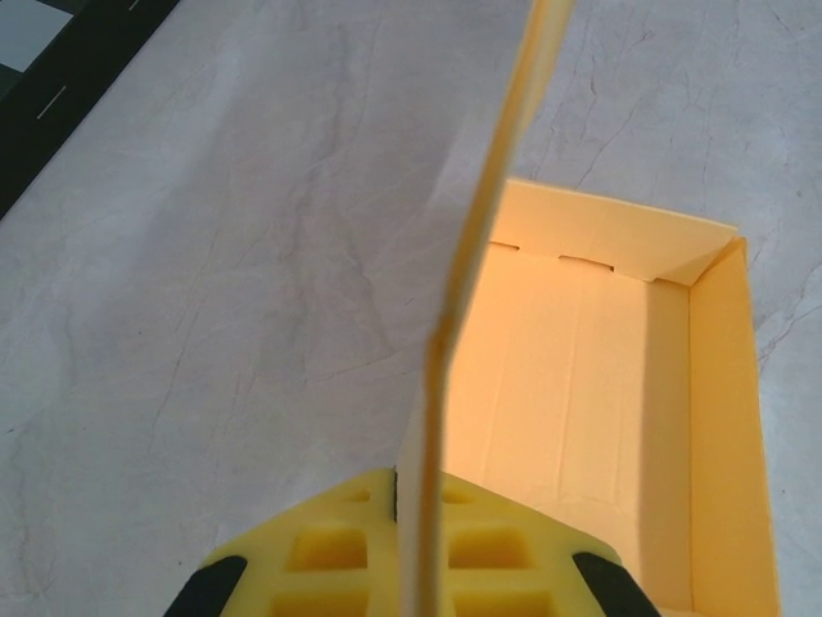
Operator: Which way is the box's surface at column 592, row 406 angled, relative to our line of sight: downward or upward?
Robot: up
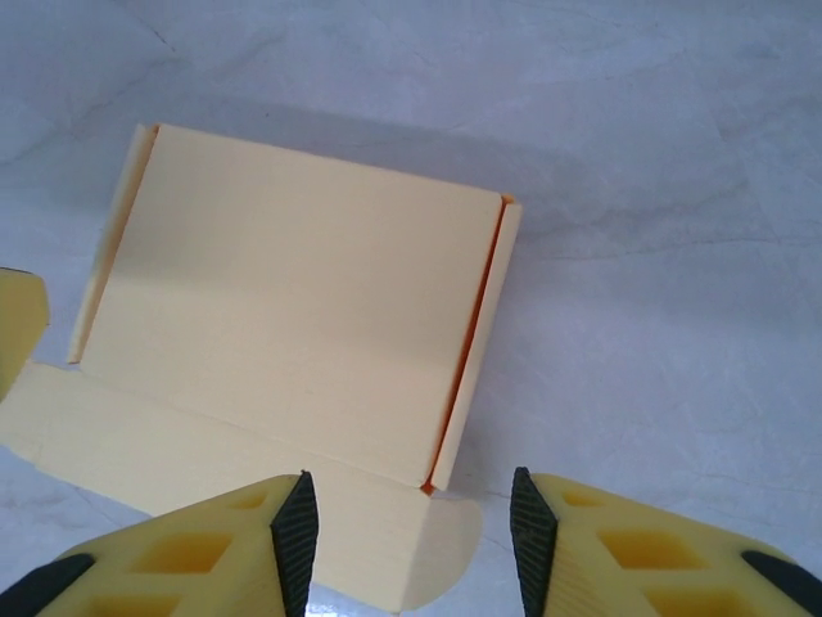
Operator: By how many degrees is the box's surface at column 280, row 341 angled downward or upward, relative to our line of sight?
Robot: up by 4°
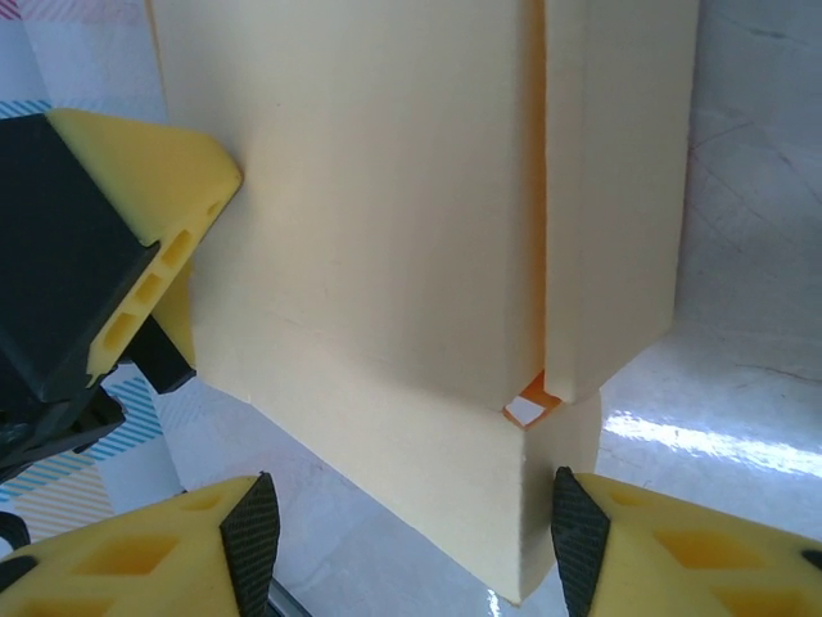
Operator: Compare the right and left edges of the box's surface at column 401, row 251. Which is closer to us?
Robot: right
